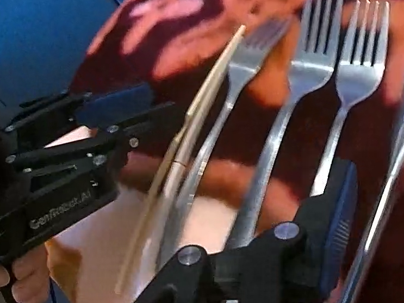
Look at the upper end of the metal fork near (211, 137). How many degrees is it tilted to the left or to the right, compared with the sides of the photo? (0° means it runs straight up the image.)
24 degrees right
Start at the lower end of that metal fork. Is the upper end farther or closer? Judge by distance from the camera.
farther
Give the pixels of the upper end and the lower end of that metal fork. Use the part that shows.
(277, 13) and (162, 267)
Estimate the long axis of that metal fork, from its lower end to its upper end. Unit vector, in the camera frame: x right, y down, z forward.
(0.44, -0.90, 0.07)
